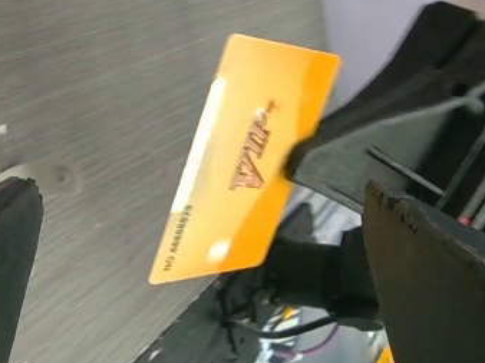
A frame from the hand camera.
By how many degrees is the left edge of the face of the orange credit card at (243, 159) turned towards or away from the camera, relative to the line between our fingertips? Towards by 36 degrees.
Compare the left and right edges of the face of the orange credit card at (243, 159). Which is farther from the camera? Right.
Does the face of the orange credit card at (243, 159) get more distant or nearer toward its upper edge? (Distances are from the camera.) Nearer.
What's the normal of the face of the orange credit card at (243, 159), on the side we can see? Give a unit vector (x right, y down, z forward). [0.64, 0.47, -0.62]
